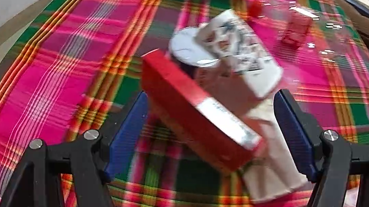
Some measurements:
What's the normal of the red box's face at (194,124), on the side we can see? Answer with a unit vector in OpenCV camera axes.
[-0.67, 0.49, -0.56]
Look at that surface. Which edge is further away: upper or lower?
lower
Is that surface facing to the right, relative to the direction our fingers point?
no
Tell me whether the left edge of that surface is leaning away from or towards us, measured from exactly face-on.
away
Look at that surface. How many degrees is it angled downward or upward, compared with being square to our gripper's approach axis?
down by 6°
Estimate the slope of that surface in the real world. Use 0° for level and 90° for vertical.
79°
